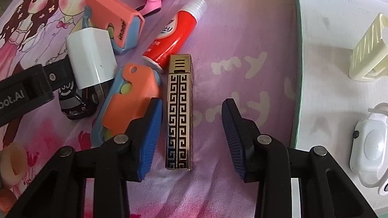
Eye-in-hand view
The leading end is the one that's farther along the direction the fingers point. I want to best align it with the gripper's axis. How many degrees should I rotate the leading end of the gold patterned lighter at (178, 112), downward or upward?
turn it down by 43 degrees

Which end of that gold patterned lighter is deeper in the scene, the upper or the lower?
upper

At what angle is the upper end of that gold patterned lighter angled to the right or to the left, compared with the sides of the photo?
0 degrees

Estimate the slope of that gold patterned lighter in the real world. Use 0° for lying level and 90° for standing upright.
1 degree

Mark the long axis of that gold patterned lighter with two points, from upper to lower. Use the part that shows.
(179, 53) and (178, 169)

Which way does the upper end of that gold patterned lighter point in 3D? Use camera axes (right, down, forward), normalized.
[-0.02, -0.96, 0.27]

